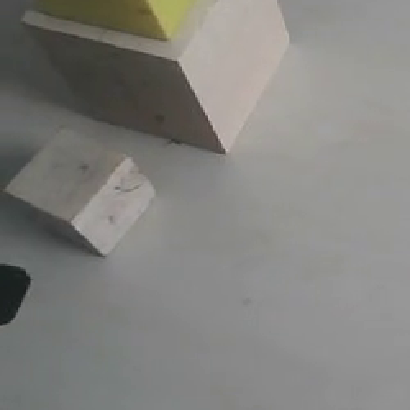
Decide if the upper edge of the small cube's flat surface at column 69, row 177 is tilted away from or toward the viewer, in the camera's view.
away
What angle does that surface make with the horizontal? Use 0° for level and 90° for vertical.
2 deg
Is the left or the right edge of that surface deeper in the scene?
left
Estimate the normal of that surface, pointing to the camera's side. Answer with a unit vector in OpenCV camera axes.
(-0.27, -0.47, -0.84)
